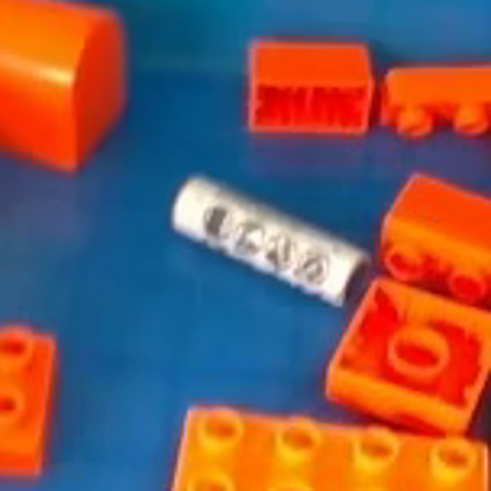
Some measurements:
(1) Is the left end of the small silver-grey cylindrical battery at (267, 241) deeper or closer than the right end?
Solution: deeper
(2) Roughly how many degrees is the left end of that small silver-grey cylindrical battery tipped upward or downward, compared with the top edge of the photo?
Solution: up by 24 deg
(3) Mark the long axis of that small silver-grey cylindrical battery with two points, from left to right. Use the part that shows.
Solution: (177, 201) and (356, 280)
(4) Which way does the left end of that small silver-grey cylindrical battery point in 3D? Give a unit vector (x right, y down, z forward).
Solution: [-0.85, -0.37, 0.36]
